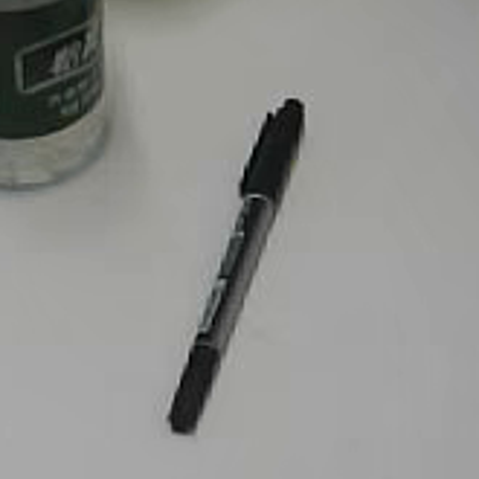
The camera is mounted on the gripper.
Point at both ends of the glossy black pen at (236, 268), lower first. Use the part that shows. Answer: (180, 433) and (292, 99)
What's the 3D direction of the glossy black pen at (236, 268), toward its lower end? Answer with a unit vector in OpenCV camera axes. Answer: x=-0.25, y=0.74, z=-0.63
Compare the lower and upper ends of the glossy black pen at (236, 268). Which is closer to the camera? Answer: the lower end
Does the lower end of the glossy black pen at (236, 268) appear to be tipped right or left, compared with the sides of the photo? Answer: left
